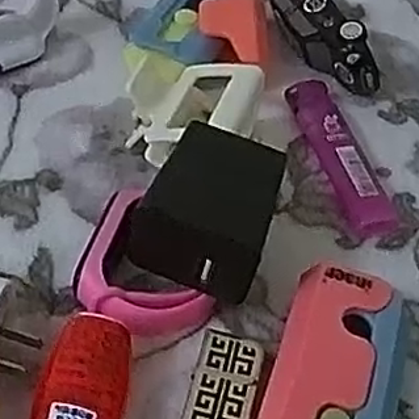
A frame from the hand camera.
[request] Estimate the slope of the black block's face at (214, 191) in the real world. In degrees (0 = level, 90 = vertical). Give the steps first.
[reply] Normal (right, down, forward): x=0.21, y=-0.70, z=-0.69
Up: x=0.09, y=-0.64, z=-0.76
Result: 9°
